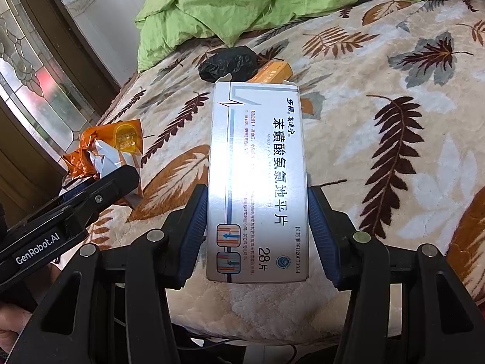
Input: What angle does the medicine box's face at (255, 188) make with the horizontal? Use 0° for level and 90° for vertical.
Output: 37 degrees
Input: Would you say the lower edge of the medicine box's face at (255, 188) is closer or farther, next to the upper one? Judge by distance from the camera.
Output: Closer
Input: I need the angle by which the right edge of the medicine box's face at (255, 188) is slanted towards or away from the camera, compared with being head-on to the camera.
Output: Away by 3 degrees
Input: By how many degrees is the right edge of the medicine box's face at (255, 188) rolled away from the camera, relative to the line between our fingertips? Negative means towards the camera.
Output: 3
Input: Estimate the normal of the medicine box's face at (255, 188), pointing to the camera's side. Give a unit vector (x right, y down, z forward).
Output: x=0.00, y=-0.17, z=-0.99
